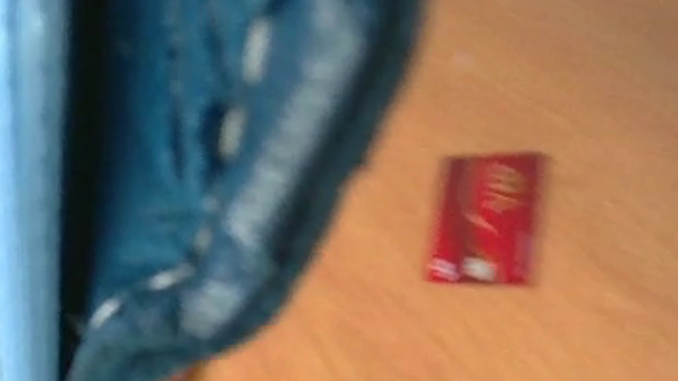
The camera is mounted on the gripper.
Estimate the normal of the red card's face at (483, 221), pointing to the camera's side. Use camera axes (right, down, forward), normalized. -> (-0.28, -0.54, -0.79)
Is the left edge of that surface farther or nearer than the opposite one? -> Farther
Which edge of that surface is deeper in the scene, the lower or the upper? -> Upper
